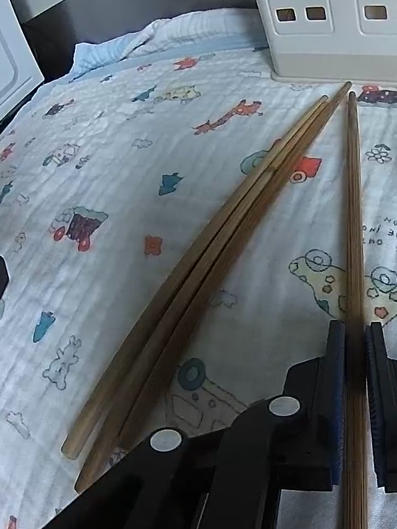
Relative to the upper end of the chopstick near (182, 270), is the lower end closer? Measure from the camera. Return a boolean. True
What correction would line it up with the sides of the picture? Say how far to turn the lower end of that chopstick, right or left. Turn it 36° right
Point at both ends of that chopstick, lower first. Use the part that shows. (67, 457) and (324, 97)
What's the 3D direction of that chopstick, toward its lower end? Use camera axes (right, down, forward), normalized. x=-0.57, y=0.77, z=-0.29
